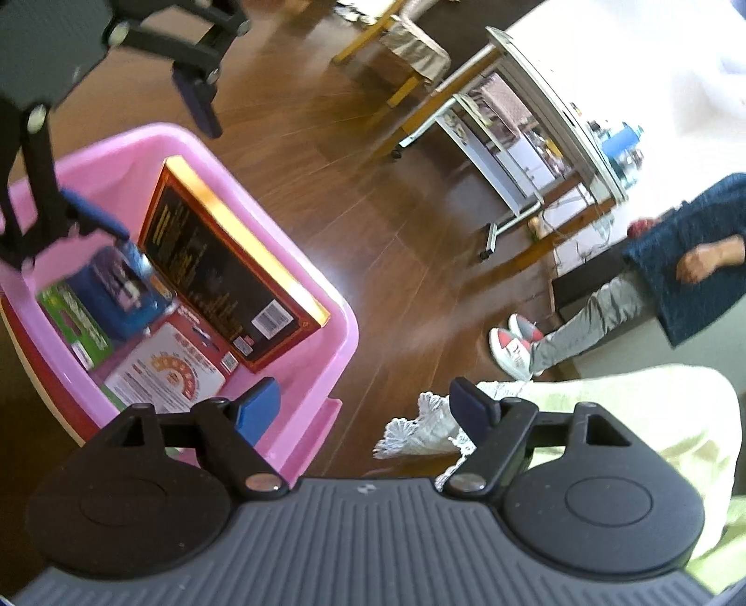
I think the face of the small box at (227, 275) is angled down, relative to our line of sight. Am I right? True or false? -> True.
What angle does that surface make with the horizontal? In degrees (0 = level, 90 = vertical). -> 86 degrees.
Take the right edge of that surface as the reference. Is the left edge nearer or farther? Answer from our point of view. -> Farther.
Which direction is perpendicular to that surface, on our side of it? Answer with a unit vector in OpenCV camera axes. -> (-0.30, 0.54, -0.79)
